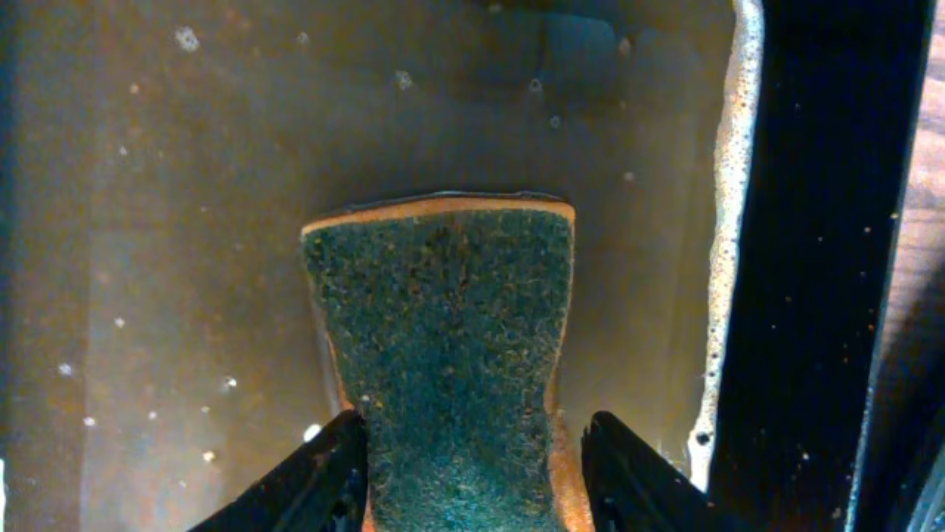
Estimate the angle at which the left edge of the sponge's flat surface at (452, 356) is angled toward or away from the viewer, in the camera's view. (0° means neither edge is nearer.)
1 degree toward the viewer

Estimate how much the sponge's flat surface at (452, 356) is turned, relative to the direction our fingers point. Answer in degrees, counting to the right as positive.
4

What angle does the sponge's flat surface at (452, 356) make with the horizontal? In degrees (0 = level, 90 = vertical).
2 degrees

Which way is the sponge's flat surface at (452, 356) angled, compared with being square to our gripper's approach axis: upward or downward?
upward

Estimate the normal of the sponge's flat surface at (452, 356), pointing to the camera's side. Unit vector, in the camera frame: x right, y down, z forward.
[0.05, 0.06, -1.00]

